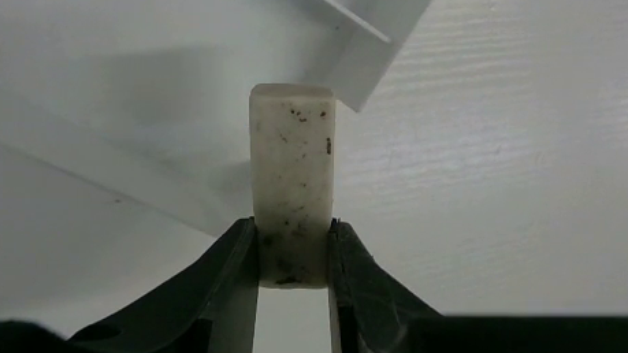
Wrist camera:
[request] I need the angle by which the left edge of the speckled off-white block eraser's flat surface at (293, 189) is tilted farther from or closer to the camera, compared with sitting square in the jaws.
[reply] Closer by 1 degree.
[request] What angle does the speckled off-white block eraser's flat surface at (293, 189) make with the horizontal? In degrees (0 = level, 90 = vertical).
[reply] 16 degrees.
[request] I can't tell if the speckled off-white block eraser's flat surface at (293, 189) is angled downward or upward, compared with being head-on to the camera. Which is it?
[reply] Down.
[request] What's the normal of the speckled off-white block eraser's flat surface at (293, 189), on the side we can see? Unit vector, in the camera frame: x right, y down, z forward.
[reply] (0.01, 0.36, -0.93)
